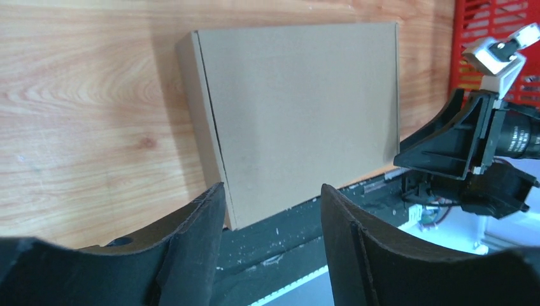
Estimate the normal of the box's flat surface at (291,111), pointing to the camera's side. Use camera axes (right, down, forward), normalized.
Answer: [0.51, 0.16, -0.85]
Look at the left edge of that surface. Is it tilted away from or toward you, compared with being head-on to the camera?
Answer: toward me
